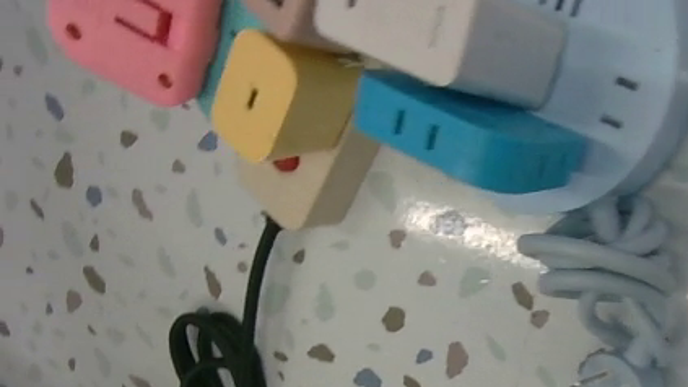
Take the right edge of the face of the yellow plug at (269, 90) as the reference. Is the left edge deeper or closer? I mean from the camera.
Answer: deeper
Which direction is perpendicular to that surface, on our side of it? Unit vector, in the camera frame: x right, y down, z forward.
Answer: (-0.58, 0.18, -0.80)
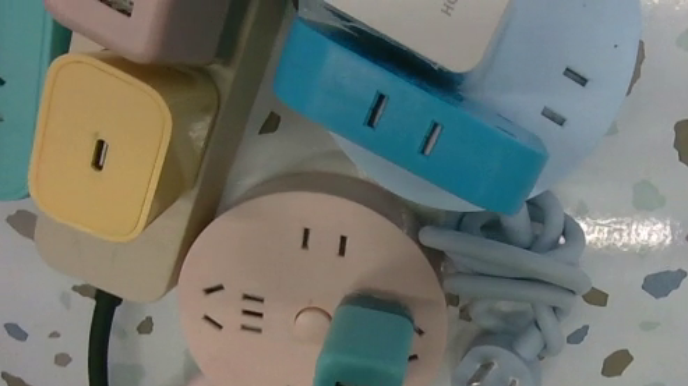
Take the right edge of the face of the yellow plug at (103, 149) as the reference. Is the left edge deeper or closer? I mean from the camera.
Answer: deeper
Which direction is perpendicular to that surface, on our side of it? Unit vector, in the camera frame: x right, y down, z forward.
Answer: (-0.10, 0.27, -0.96)
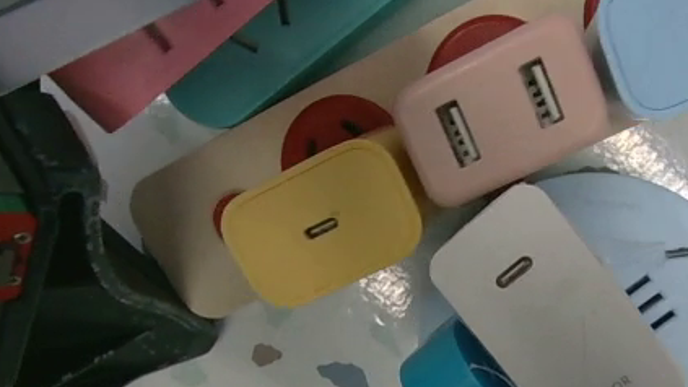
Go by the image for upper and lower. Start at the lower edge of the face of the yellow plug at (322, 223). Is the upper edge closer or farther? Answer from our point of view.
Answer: closer
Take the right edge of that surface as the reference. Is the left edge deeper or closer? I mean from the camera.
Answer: deeper
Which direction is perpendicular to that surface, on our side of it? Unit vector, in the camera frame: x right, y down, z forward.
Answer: (-0.23, 0.16, -0.96)
